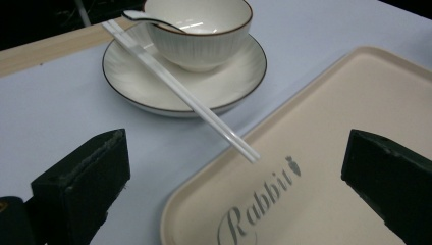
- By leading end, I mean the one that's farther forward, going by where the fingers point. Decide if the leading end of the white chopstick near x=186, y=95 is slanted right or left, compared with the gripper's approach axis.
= left
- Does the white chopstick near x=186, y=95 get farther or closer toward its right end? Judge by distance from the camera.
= closer
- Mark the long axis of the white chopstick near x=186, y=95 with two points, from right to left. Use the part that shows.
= x=257, y=160 and x=104, y=21
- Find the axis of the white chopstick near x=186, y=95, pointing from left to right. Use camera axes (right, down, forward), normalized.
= [0.68, 0.61, -0.40]
